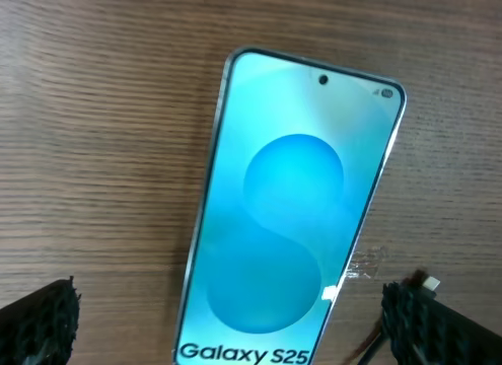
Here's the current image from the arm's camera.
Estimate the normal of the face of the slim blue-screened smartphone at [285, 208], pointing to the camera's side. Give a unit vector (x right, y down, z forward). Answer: x=0.17, y=0.32, z=-0.93
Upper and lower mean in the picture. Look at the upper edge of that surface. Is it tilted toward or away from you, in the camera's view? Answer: Toward.
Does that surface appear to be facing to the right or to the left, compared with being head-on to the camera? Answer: Right.
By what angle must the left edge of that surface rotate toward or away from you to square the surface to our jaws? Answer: Turn it away from me by 8°.
